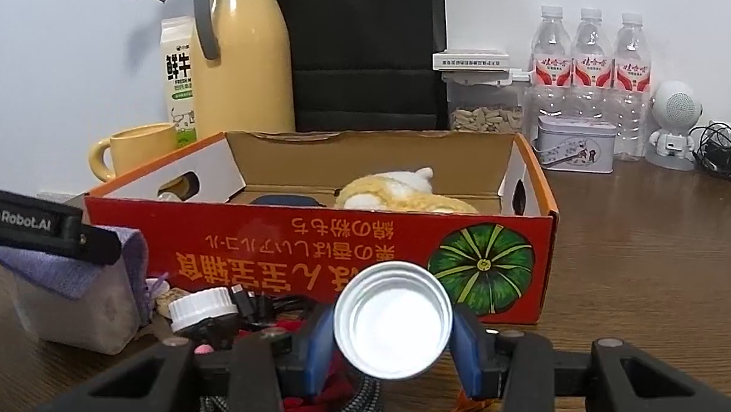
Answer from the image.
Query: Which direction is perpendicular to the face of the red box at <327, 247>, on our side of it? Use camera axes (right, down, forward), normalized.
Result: x=-0.23, y=0.38, z=-0.90
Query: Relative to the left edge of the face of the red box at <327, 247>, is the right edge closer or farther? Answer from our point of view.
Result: Closer
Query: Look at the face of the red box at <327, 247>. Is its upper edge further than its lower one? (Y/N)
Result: N
